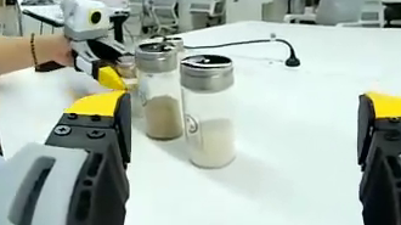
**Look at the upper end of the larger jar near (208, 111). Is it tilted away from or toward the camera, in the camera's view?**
toward

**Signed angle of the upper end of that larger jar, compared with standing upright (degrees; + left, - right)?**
-1

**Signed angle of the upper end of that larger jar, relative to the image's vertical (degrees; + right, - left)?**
-2

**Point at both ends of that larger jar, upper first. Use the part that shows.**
(207, 55) and (211, 167)

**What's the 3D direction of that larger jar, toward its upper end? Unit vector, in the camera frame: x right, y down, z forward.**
(-0.03, -0.88, -0.48)

